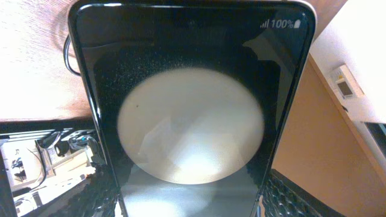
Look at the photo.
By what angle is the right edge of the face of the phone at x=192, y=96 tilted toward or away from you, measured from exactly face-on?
0 deg
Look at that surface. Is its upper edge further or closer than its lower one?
closer
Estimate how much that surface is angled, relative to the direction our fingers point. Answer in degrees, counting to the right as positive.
1
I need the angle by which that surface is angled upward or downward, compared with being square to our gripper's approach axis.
1 deg downward
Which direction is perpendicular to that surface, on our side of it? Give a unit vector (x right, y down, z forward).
x=0.01, y=0.45, z=-0.89
